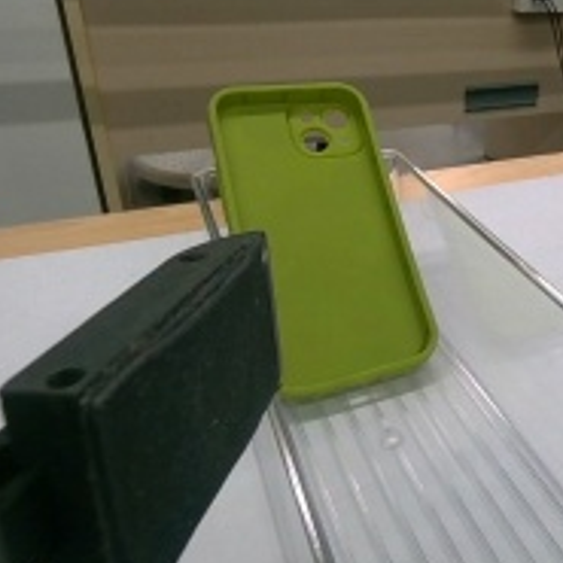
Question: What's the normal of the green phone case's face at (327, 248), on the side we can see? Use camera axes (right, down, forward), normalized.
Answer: [0.01, -0.37, -0.93]

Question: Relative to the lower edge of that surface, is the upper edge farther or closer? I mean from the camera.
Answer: farther

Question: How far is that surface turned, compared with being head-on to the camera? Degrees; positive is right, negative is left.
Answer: 4

